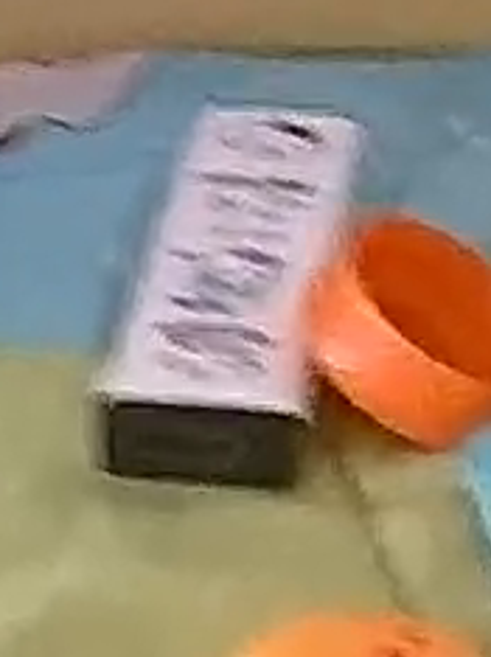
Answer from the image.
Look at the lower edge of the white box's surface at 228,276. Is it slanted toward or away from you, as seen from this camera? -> toward
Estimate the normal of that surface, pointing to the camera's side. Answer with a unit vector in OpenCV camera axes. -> (-0.01, -0.82, -0.57)
